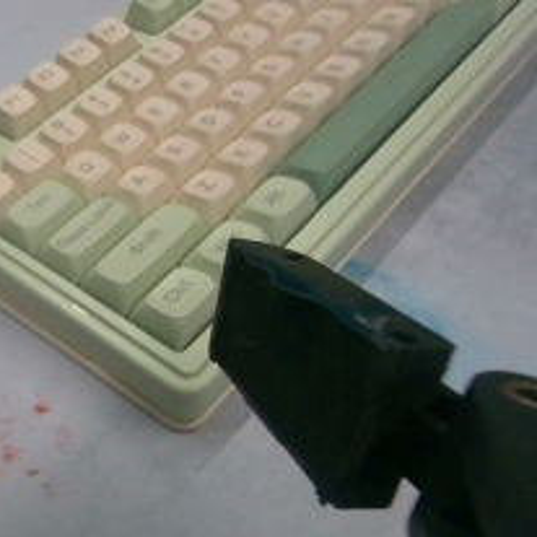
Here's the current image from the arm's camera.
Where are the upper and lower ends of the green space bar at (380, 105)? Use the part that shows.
(485, 0) and (298, 188)

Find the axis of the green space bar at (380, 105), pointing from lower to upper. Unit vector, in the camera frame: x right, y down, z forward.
(0.51, -0.60, 0.62)

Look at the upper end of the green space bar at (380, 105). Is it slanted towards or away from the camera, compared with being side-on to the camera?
away

